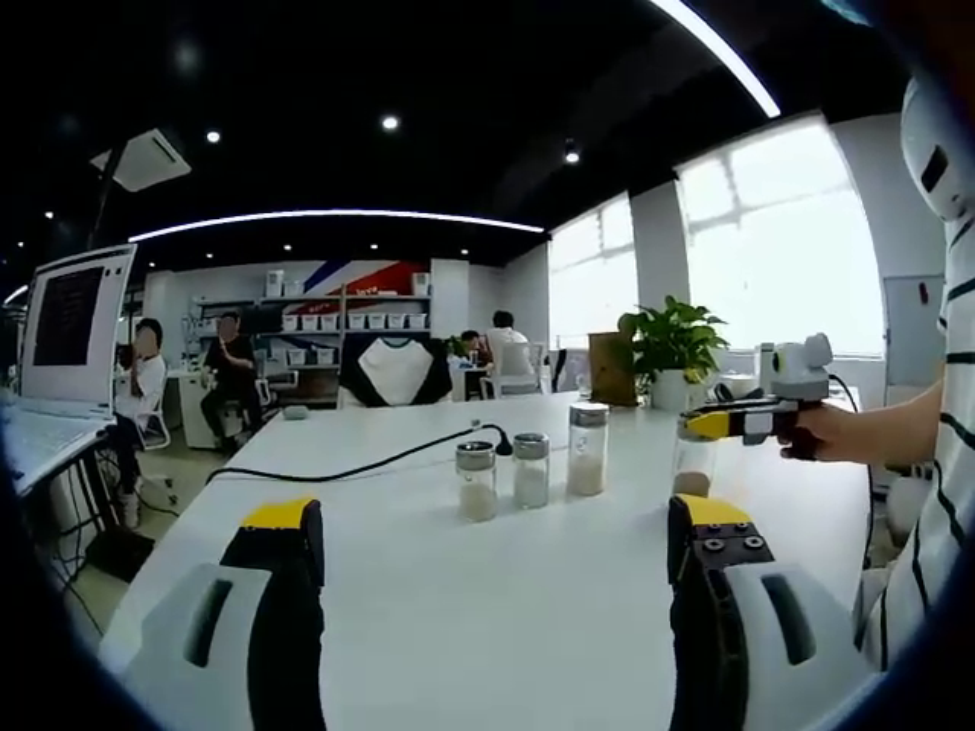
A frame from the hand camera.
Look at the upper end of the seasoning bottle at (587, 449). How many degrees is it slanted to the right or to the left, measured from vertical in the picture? right by 3 deg
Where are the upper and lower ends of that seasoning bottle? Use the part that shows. (589, 402) and (584, 495)
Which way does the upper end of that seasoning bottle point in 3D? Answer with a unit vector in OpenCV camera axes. x=-0.01, y=-1.00, z=-0.05
